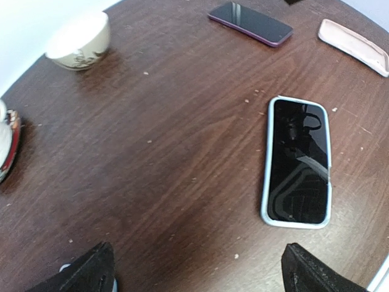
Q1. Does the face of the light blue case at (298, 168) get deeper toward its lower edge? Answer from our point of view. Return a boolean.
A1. False

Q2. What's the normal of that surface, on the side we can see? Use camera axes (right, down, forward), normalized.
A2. [-0.11, -0.39, -0.91]

